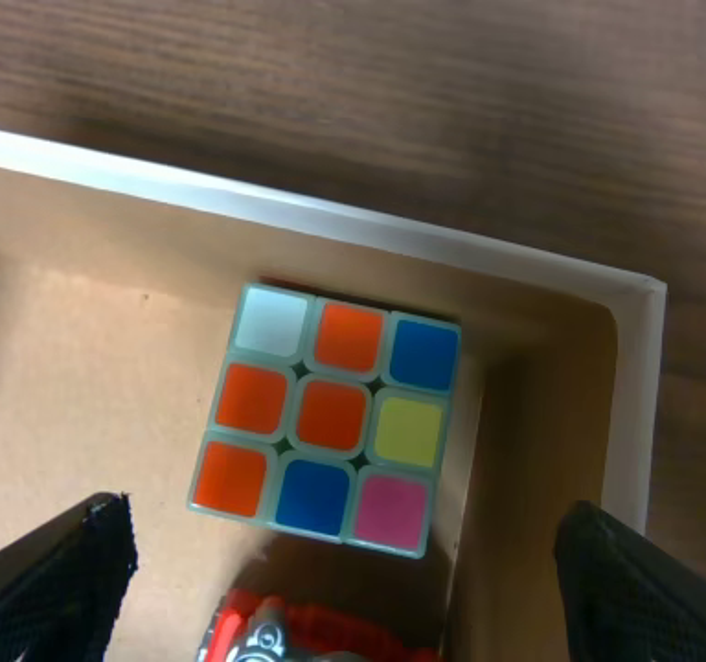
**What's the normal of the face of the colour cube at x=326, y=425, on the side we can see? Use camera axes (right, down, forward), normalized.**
[0.05, -0.18, -0.98]

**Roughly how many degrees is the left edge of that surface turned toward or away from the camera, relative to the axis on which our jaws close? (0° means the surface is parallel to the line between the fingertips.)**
2 degrees toward the camera

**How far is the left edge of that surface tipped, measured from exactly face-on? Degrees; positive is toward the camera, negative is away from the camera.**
0

